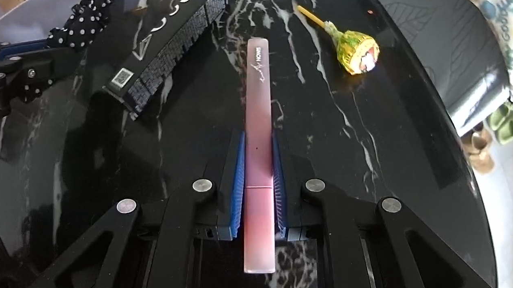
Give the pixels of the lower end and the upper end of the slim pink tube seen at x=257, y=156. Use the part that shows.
x=258, y=273 and x=257, y=37

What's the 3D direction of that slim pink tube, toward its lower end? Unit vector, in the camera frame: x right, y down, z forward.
x=0.00, y=0.95, z=-0.32

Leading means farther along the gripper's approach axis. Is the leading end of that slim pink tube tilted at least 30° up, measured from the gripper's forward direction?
Yep.

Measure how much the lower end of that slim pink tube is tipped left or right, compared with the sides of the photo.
0°.

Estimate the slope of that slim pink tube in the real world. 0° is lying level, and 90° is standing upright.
1°.

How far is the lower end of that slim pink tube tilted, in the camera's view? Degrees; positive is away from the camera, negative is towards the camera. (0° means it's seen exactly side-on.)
-20

